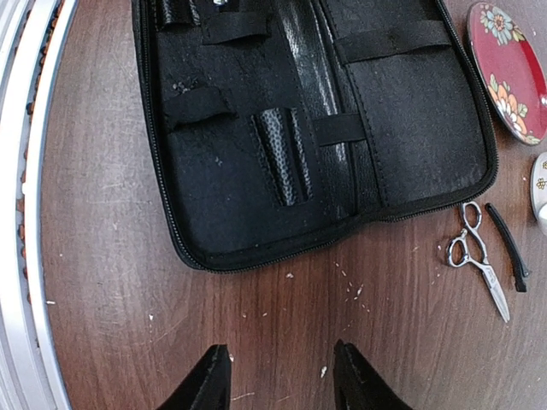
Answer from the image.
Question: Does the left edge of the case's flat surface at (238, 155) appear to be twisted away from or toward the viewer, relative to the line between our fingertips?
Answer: toward the viewer

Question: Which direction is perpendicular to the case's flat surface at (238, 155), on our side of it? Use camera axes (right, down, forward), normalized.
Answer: x=0.23, y=0.02, z=-0.97

